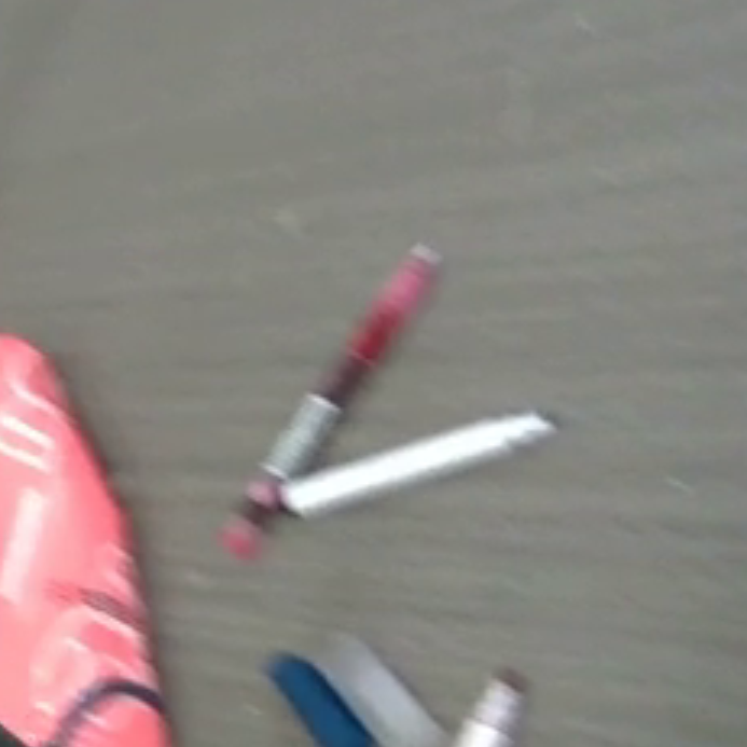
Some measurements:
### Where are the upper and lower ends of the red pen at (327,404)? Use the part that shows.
(434,250) and (226,549)

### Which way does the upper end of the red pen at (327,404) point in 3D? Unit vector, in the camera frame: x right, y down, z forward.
[0.52, -0.81, 0.28]

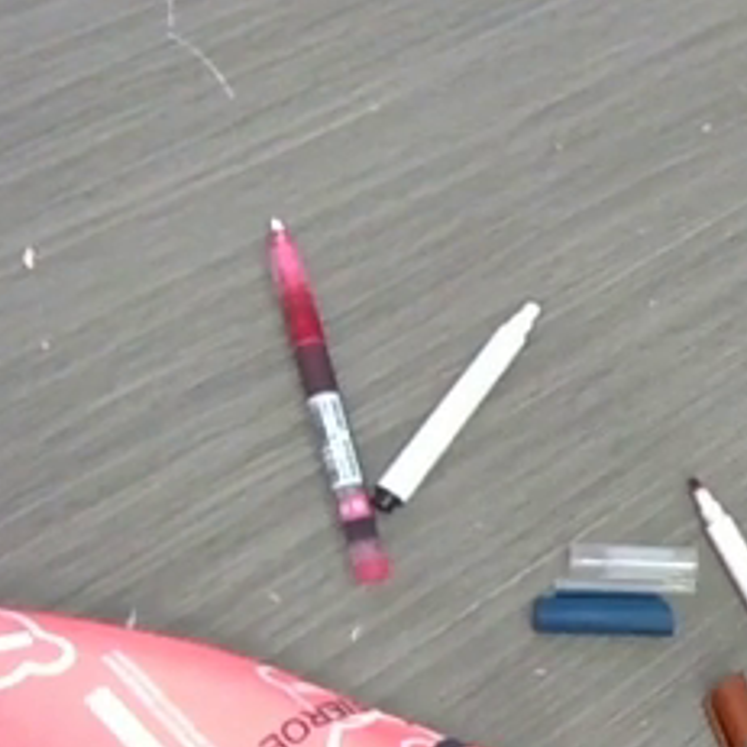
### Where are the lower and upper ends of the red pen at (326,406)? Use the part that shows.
(375,582) and (275,221)

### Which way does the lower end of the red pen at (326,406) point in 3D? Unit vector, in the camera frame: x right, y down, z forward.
[0.22, 0.89, -0.40]

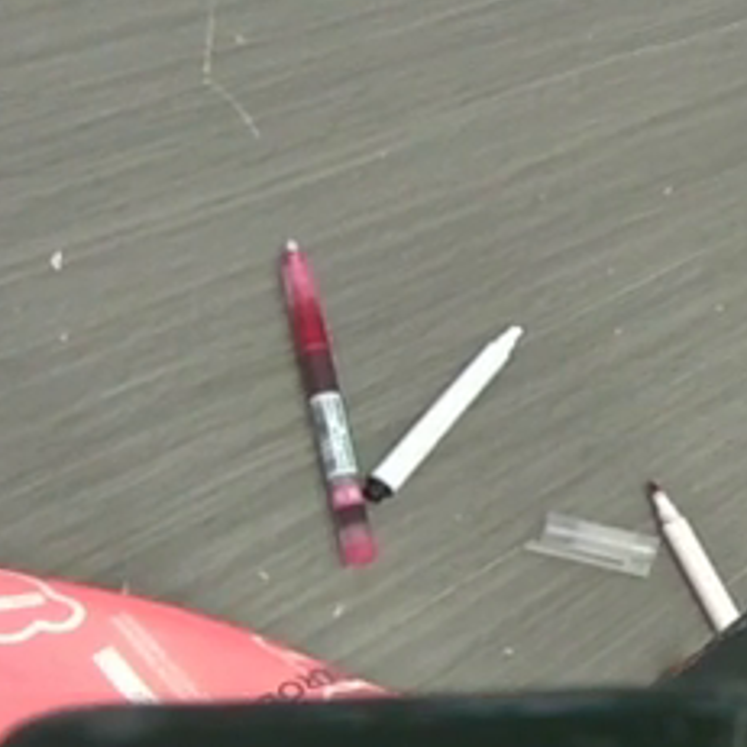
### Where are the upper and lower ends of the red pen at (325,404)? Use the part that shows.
(289,241) and (361,565)

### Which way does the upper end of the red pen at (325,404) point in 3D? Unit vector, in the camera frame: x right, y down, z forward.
[-0.20, -0.89, 0.42]

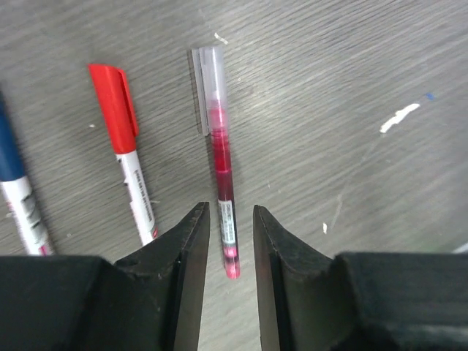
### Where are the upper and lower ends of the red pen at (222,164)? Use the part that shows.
(209,46) and (234,279)

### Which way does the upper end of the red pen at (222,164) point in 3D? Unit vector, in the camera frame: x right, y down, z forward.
[-0.09, -0.93, -0.35]

